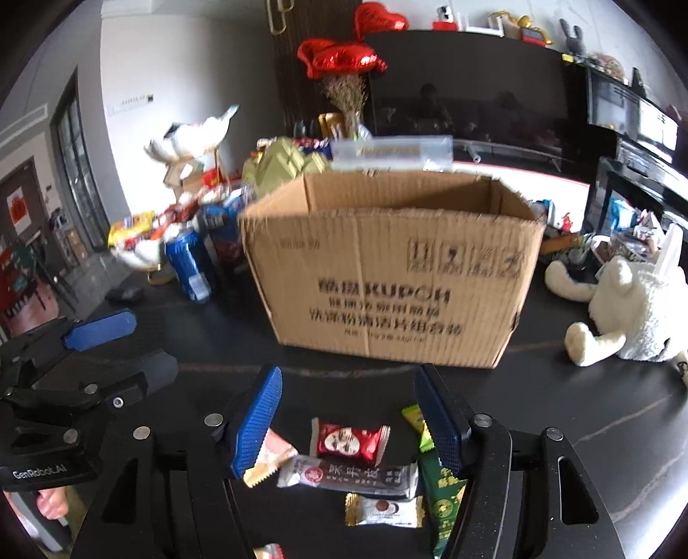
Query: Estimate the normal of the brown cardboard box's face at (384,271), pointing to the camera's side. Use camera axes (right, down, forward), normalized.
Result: [-0.28, 0.58, -0.77]
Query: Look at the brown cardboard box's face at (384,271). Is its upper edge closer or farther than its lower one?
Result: closer
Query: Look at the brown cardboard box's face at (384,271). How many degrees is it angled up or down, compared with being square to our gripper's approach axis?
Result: 26° down
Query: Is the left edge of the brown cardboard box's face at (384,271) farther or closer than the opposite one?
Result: farther
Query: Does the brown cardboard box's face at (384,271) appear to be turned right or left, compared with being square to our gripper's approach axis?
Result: left
